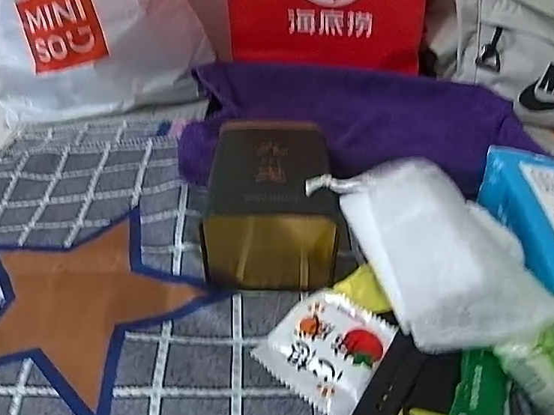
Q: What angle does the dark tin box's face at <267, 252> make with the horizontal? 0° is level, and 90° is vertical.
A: 90°
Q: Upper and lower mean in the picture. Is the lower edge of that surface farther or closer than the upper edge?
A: Farther
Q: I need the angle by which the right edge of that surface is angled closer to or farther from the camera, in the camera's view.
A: Closer by 4°
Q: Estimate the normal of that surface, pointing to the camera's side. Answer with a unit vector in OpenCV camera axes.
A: x=-0.03, y=0.60, z=-0.80
